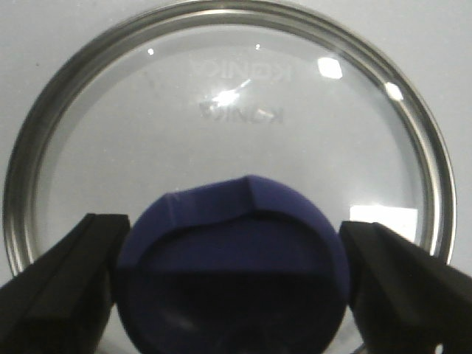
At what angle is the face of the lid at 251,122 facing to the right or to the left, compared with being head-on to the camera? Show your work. Normal (right, down, forward): [0.02, 0.16, -0.99]
Result: Right by 4 deg.
